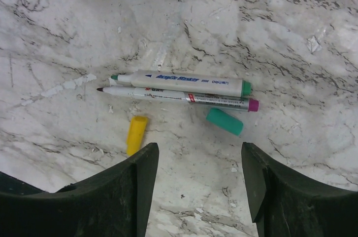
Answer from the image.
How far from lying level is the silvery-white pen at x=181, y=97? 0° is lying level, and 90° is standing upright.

1 deg

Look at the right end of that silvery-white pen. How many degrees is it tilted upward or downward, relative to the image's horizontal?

down by 6 deg

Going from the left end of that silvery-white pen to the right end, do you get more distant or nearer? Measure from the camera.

nearer

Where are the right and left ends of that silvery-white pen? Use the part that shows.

x=258, y=105 and x=97, y=88

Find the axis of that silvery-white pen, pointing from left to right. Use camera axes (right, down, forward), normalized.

(0.96, 0.12, -0.26)

